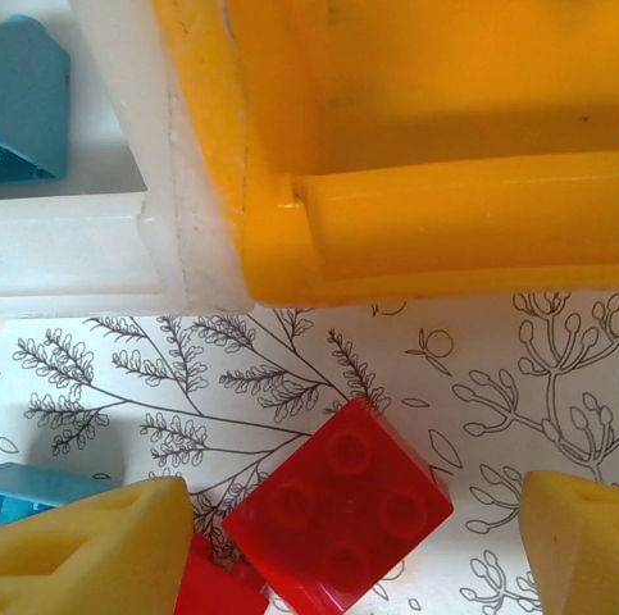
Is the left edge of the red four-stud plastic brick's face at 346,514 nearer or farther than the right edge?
Farther.
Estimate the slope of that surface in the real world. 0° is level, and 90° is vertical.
3 deg.
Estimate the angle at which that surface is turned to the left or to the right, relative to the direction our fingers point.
To the left by 10 deg.
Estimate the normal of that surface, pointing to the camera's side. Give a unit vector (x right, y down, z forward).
x=-0.22, y=-0.13, z=-0.97
